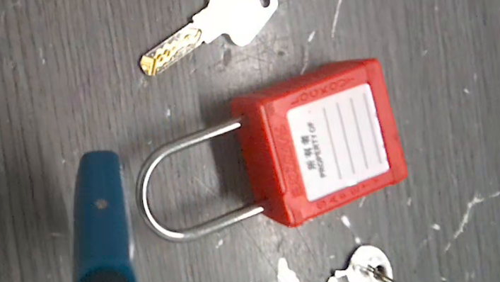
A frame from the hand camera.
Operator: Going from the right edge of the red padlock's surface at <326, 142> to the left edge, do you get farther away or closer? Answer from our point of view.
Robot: closer
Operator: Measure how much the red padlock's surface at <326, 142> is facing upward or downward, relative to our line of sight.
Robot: 5 degrees downward
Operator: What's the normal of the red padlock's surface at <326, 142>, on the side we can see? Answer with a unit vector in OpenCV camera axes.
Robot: (0.46, 0.08, -0.89)
